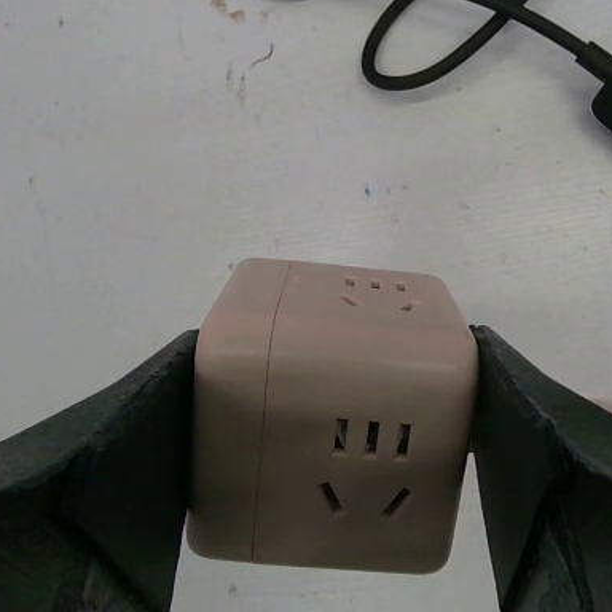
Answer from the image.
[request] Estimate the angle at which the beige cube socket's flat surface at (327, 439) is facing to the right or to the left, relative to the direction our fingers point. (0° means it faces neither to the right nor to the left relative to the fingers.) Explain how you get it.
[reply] Normal (right, down, forward): [-0.08, 0.29, -0.95]
Fingers: [0.06, -0.82, 0.57]
Result: to the right by 1 degree
